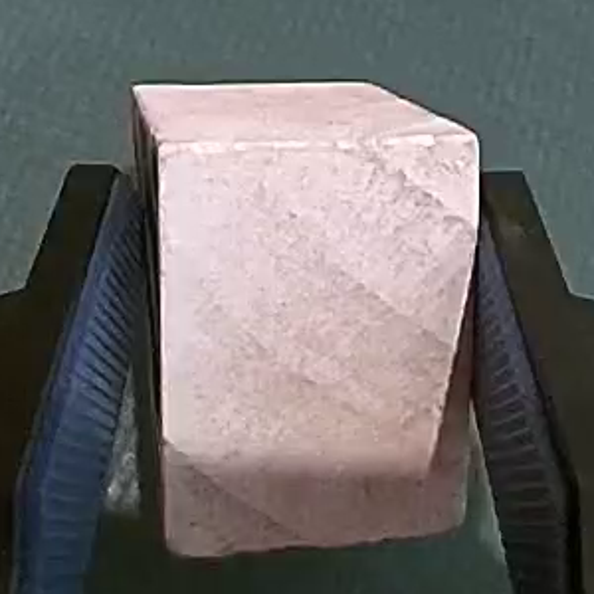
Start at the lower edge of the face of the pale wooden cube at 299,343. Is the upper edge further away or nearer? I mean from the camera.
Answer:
Nearer.
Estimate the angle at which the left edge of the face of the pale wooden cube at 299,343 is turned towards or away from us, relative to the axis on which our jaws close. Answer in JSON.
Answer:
{"direction": "towards", "degrees": 7}
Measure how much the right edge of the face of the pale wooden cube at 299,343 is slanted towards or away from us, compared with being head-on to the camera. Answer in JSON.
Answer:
{"direction": "away", "degrees": 9}
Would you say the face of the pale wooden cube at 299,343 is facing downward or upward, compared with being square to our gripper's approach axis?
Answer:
Up.
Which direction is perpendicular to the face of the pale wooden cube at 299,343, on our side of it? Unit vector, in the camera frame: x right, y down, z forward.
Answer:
[0.14, 0.40, -0.91]
